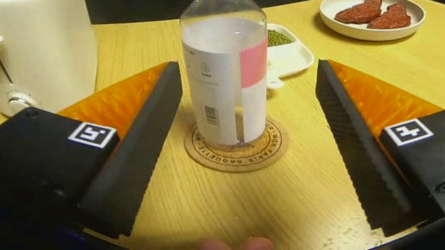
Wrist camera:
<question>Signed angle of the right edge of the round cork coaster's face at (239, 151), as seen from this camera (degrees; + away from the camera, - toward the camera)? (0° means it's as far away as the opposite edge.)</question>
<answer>4</answer>
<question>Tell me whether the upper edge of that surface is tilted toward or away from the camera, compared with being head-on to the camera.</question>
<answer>Away from the camera.</answer>
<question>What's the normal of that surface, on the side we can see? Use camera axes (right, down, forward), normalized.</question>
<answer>(0.03, -0.64, -0.77)</answer>
